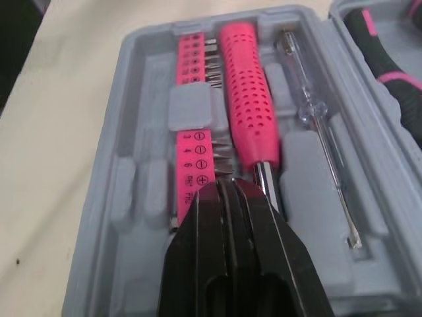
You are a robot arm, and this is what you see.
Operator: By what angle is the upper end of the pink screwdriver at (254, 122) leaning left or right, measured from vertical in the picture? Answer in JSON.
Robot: {"direction": "left", "degrees": 12}
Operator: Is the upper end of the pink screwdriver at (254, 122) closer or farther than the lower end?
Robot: farther
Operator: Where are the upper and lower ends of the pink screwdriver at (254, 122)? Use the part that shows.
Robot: (233, 22) and (273, 215)
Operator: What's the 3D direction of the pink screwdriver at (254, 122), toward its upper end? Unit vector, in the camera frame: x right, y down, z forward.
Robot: [-0.07, -0.86, 0.51]
